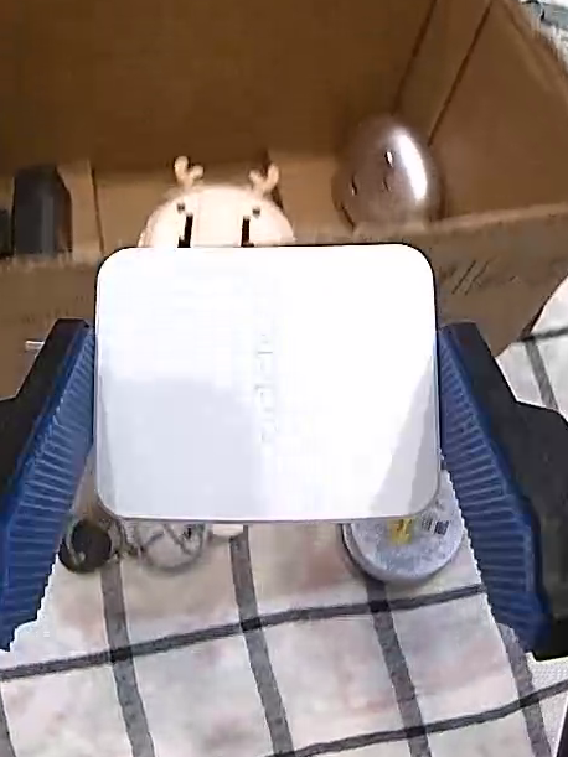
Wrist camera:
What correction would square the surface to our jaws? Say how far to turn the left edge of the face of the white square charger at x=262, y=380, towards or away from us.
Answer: turn it 1° towards us
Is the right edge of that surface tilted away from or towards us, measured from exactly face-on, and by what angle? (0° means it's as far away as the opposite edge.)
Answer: 0°
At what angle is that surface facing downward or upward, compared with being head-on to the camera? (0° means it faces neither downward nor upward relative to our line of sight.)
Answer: 6° downward
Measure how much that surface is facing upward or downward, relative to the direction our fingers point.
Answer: 27° upward
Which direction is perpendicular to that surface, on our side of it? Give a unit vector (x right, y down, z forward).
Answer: x=0.03, y=0.10, z=-0.99
